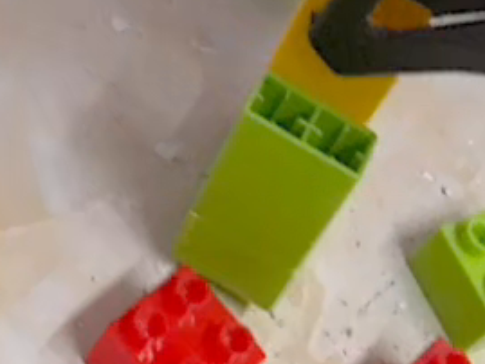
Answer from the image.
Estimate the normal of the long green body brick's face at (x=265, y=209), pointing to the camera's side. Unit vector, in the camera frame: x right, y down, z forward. (-0.31, 0.55, -0.77)
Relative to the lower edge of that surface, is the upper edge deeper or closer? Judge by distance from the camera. Closer
